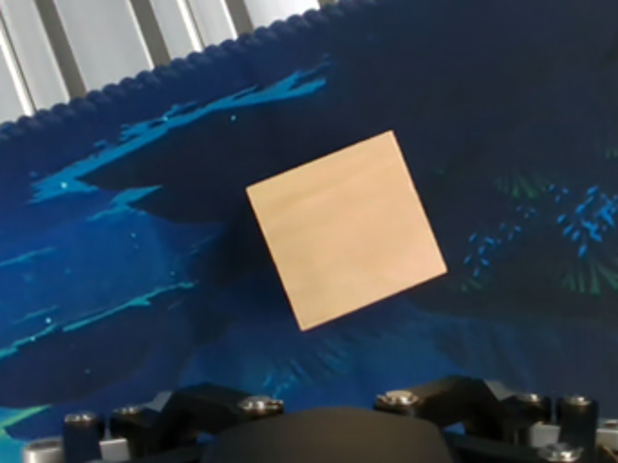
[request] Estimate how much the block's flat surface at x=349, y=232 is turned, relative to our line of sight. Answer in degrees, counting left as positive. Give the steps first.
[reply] Normal (right, down, forward): [0.02, 0.04, -1.00]
Result: -4
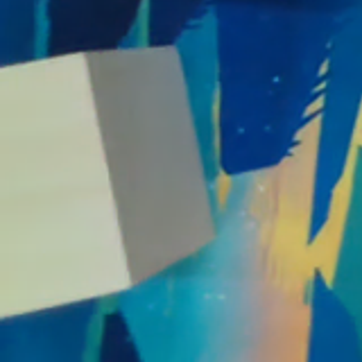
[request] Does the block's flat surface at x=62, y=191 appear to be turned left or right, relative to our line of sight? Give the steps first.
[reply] Normal (right, down, forward): [-0.31, 0.15, -0.94]
Result: Left.
